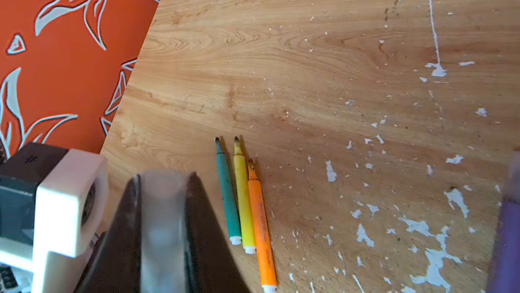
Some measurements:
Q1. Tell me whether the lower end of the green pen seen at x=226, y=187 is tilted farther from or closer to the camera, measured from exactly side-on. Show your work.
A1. Ends: lower x=237, y=245; upper x=217, y=137
Axis, upper to lower (right, down, forward): (0.23, 0.87, -0.43)
Result: closer

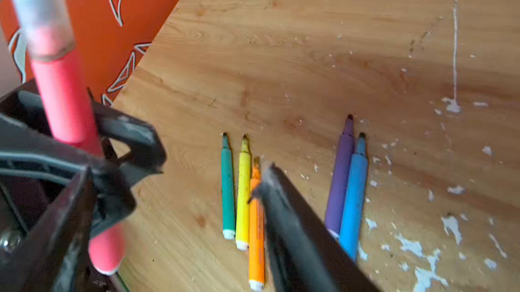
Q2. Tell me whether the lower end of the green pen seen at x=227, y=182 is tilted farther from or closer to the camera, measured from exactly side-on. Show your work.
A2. Ends: lower x=230, y=240; upper x=225, y=132
Axis, upper to lower (right, down, forward): (0.08, 0.87, -0.49)
Result: closer

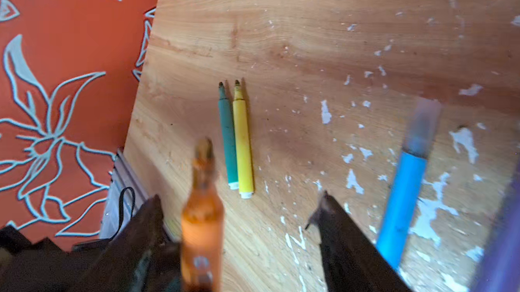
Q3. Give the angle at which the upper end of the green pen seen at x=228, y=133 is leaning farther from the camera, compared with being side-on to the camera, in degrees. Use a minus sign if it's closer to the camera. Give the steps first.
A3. Ends: upper x=222, y=81; lower x=234, y=189
Axis, lower to upper (right, down, forward): (-0.16, -0.97, 0.20)
Result: 15

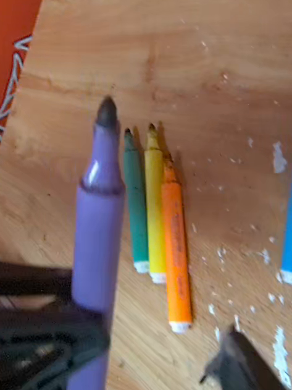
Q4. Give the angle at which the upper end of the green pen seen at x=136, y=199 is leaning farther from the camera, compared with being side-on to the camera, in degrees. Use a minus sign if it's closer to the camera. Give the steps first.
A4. Ends: upper x=129, y=128; lower x=143, y=273
Axis, lower to upper (right, down, forward): (-0.10, -0.91, 0.40)
Result: 24

